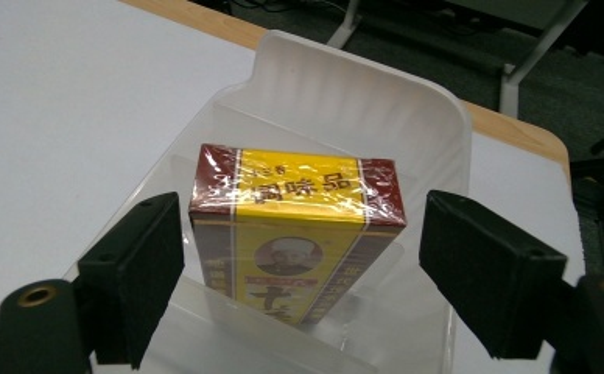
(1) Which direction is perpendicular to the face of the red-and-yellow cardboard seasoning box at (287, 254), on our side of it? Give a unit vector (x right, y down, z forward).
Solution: x=0.03, y=0.83, z=-0.56
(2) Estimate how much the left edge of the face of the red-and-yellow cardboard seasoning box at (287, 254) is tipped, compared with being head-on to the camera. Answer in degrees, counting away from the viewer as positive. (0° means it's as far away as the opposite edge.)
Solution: 0
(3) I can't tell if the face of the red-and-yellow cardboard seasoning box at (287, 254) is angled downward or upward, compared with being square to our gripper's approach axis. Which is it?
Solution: Down.
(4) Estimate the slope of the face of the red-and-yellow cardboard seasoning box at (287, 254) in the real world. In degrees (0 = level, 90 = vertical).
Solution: 90 degrees.
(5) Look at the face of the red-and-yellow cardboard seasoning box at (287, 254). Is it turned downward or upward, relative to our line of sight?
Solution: Down.
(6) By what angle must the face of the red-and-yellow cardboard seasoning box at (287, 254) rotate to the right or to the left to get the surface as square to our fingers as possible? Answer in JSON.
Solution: {"turn": "right", "degrees": 1}
